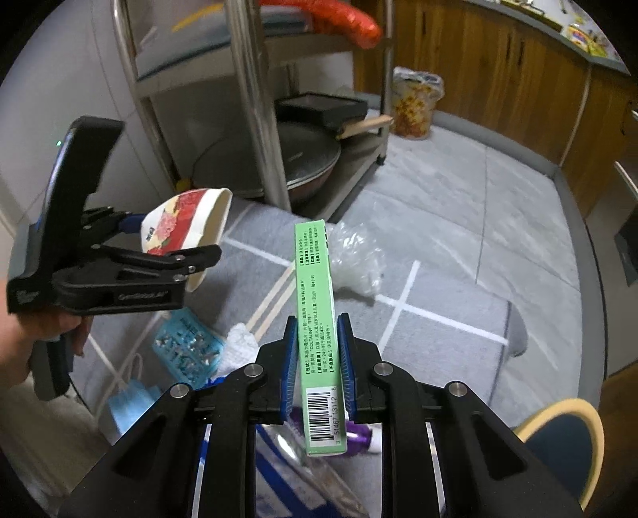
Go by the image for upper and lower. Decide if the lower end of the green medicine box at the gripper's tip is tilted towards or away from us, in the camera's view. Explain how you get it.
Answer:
Ends: lower x=329, y=455; upper x=308, y=220
Axis, upper to lower (right, down, forward): x=0.08, y=0.80, z=-0.59
Result: Towards.
